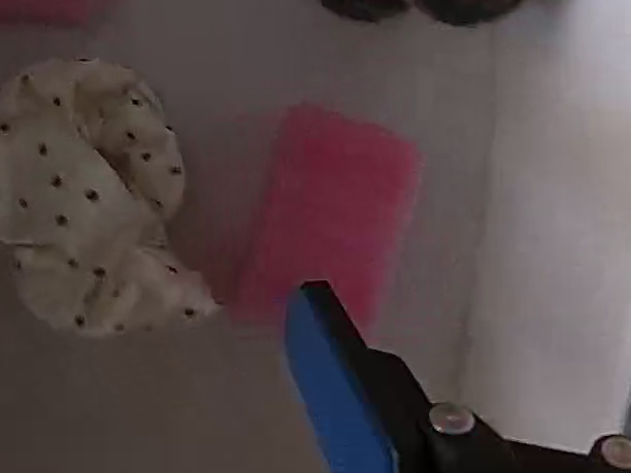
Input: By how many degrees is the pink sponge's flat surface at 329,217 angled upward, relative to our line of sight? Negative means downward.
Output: 0
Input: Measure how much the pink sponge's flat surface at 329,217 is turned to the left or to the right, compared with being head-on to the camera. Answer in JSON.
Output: {"direction": "right", "degrees": 16}
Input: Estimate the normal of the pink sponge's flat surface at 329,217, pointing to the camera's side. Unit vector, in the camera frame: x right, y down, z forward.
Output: [0.26, 0.03, -0.96]
